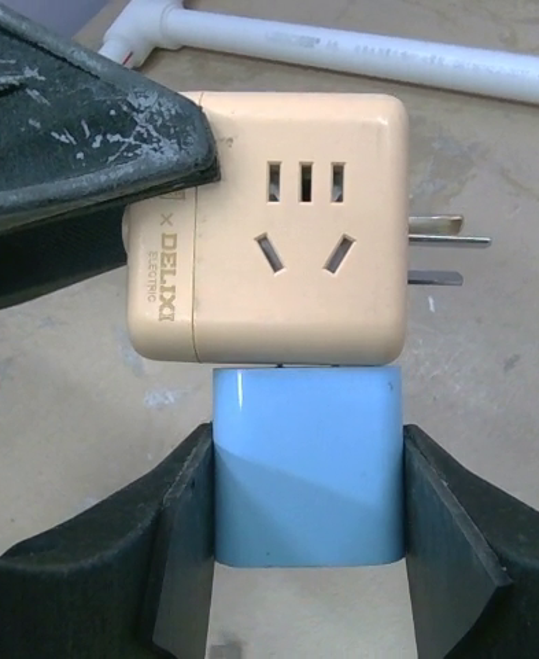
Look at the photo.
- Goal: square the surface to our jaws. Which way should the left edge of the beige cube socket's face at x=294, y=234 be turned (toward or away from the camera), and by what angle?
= Turn it away from the camera by 2 degrees
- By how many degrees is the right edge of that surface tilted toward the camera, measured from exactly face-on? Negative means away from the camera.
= 0
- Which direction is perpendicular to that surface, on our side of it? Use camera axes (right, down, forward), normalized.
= (-0.05, -0.04, -1.00)
